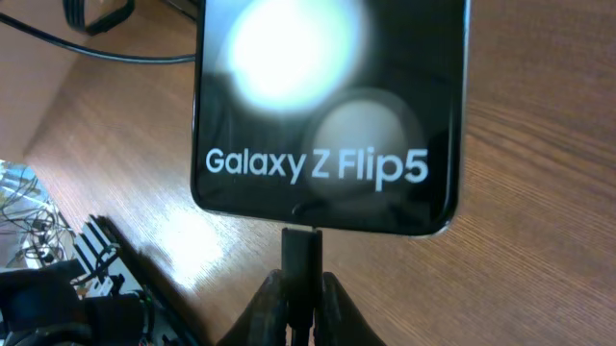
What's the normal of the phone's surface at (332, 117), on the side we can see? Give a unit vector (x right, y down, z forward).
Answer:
[-0.34, 0.00, -0.94]
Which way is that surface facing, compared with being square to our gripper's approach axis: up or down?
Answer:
up
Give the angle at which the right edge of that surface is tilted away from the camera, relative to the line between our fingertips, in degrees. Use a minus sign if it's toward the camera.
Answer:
-20
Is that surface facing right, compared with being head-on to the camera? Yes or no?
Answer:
no
